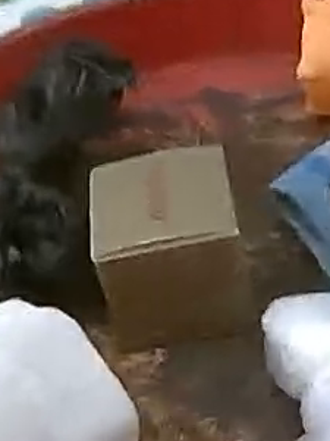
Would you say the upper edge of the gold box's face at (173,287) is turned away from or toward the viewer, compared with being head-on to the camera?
Toward the viewer.

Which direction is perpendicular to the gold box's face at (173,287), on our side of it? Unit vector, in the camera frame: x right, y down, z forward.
(0.08, 0.63, -0.77)

